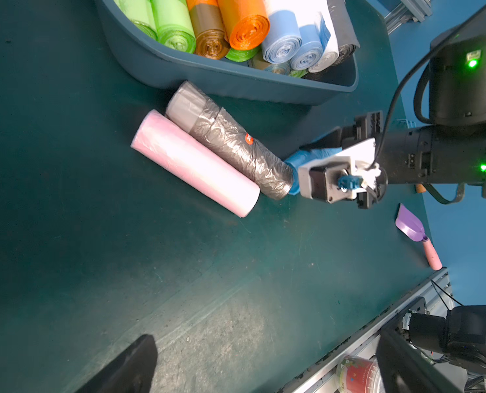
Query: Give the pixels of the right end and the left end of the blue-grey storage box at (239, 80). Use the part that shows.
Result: (351, 101) and (104, 56)
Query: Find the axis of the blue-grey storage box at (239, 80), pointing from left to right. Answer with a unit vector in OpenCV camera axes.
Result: (0.82, -0.16, 0.55)
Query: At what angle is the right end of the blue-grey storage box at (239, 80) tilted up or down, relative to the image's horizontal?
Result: down by 10°
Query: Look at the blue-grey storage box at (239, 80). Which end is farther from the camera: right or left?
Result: the right end
